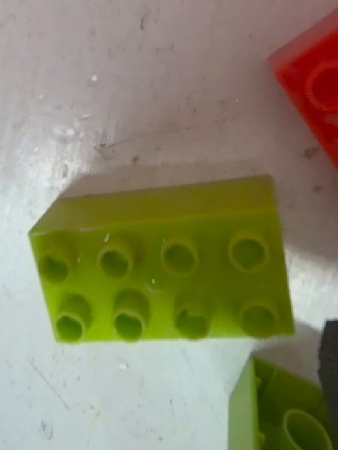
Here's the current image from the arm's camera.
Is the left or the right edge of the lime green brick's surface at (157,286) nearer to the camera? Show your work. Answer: Normal (right, down, forward): x=-0.16, y=0.46, z=-0.87
Result: right
